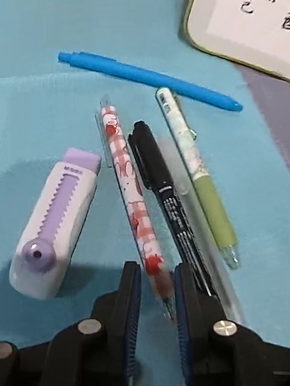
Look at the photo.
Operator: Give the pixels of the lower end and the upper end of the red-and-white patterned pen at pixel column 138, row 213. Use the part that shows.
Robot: column 173, row 320 and column 105, row 105
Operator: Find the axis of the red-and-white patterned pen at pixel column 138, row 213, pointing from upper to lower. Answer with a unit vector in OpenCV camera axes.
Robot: x=0.29, y=0.88, z=-0.37
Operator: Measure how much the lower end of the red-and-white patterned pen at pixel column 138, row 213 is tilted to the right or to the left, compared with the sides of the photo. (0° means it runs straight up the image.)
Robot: Right by 18 degrees
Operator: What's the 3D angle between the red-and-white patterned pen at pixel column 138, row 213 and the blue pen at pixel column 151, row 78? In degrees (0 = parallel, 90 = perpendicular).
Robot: 61 degrees
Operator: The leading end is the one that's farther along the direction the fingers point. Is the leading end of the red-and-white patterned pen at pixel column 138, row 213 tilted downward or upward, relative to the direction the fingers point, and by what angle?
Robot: Up by 53 degrees
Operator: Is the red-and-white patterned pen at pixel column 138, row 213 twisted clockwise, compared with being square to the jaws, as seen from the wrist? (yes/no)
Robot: No
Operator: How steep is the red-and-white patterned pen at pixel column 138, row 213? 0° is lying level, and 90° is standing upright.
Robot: 2 degrees
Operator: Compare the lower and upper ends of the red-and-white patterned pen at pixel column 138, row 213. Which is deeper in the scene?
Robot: Upper
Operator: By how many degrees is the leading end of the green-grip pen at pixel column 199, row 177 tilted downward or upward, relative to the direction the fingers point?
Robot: Up by 51 degrees
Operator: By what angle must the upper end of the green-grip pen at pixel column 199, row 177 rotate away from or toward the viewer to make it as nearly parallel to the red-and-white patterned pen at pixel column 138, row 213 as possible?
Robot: Turn it toward the viewer by 2 degrees
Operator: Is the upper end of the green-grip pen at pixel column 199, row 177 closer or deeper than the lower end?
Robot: Deeper
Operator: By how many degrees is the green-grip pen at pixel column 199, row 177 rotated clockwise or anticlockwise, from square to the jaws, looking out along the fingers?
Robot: Anticlockwise by 22 degrees
